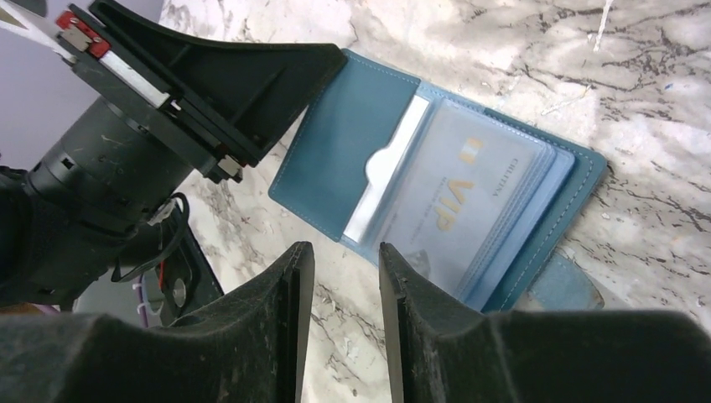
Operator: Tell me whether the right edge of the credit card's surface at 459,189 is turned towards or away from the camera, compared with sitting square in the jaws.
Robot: towards the camera
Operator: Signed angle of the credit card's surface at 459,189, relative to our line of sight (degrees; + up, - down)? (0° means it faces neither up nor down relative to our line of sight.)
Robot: 5
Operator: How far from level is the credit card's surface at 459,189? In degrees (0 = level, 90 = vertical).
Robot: 2°
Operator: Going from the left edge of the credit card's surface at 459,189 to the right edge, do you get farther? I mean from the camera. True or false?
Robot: false
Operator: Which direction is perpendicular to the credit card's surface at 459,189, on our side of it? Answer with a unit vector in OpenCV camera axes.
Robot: [-0.65, -0.06, -0.76]
